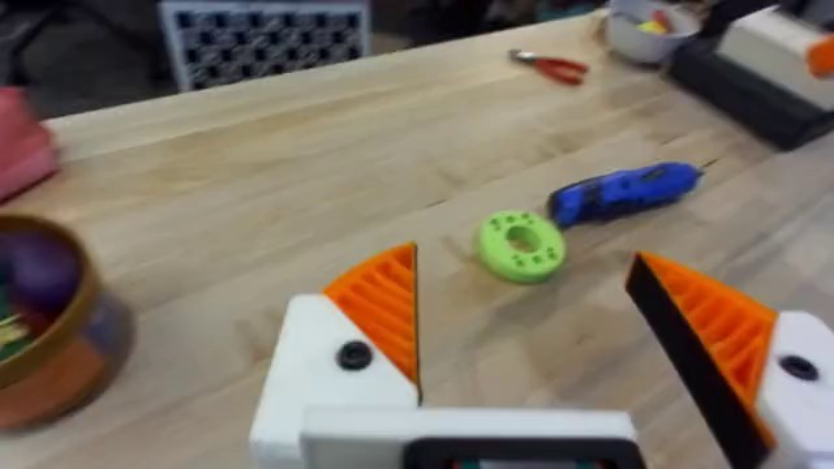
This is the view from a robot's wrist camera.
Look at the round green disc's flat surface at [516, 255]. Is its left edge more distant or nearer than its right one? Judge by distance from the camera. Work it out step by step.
Normal (right, down, forward): [0.12, -0.65, -0.75]
Result: nearer
